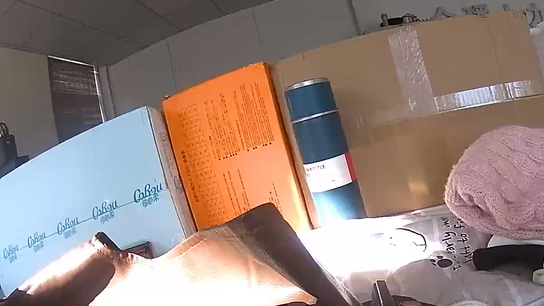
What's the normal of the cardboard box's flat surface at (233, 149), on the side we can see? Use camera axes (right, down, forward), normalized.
[-0.28, 0.09, -0.95]
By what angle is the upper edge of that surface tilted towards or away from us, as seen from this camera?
5° towards
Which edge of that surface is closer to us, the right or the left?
right
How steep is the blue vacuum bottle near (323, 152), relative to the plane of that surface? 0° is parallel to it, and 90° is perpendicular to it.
1°
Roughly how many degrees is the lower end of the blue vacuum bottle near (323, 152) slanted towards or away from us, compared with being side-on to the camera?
4° away
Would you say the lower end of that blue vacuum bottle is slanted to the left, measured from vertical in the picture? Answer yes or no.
no
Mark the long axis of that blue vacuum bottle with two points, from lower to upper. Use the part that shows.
(341, 223) and (305, 81)
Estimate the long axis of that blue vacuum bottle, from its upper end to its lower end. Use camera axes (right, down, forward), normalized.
[0.27, 0.96, 0.04]
